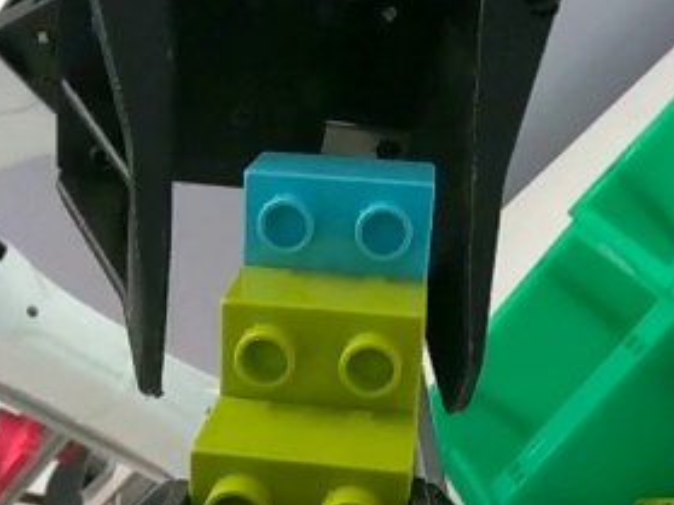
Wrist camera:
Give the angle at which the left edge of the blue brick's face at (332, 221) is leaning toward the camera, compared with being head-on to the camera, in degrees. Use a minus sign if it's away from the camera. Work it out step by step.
Normal (right, down, forward): x=-0.04, y=0.14, z=-0.99
Result: -3
